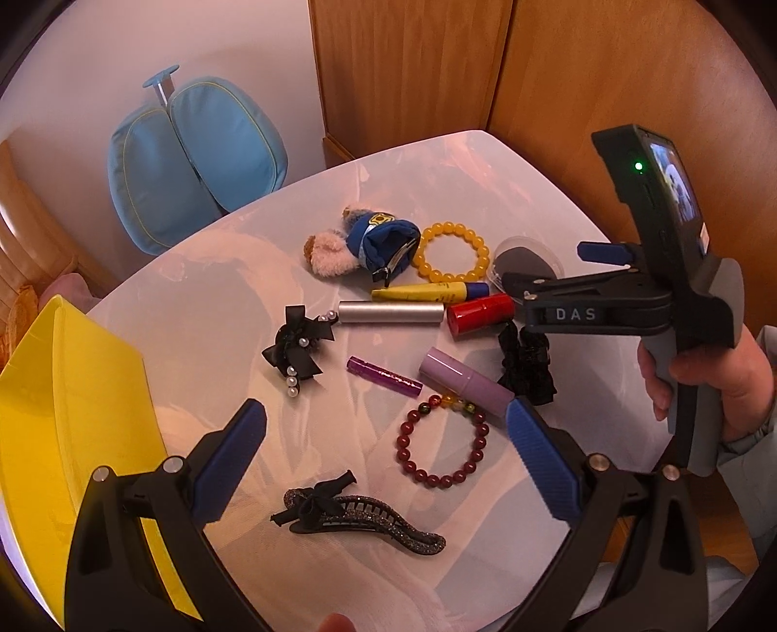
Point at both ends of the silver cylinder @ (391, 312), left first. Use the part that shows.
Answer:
(337, 313) and (444, 312)
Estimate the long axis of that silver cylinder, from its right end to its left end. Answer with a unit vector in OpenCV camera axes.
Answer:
x=-1.00, y=0.01, z=-0.01
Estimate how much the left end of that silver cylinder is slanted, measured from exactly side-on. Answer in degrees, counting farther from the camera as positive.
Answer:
-1
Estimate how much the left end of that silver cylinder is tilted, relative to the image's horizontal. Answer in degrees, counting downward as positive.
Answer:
0
